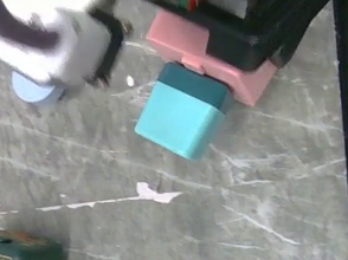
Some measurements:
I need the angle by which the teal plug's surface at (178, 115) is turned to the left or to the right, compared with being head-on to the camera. to the left by 19°
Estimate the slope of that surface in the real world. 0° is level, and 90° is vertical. 5°
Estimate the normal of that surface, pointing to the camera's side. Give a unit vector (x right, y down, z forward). x=-0.32, y=-0.13, z=-0.94
